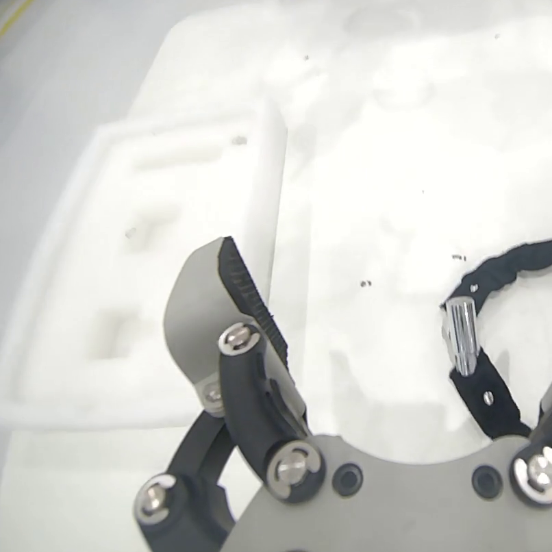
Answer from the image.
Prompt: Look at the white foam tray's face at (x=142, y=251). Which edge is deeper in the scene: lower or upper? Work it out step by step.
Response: Normal (right, down, forward): (-0.44, -0.42, -0.79)
Result: Upper.

